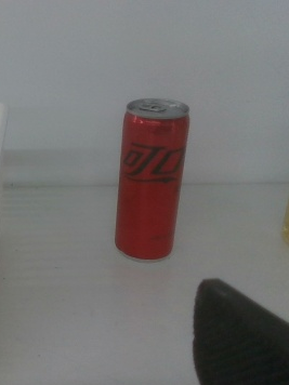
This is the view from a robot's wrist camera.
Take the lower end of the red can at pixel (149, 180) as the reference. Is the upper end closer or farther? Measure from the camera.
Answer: Closer
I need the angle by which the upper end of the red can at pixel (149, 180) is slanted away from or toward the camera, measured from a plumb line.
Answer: Toward the camera by 5°
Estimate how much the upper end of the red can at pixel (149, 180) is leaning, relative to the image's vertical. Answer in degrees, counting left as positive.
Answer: -5
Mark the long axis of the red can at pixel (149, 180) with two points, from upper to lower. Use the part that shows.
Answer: (156, 99) and (142, 259)
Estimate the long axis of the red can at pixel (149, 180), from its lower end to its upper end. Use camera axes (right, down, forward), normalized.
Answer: x=0.07, y=-0.87, z=-0.49
